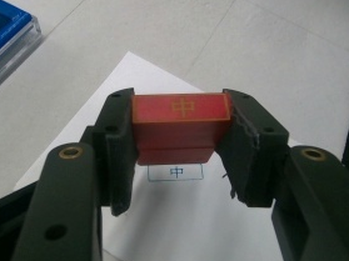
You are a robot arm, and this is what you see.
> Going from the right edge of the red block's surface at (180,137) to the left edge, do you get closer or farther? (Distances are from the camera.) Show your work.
Normal (right, down, forward): (0.07, 0.89, -0.45)
Result: closer
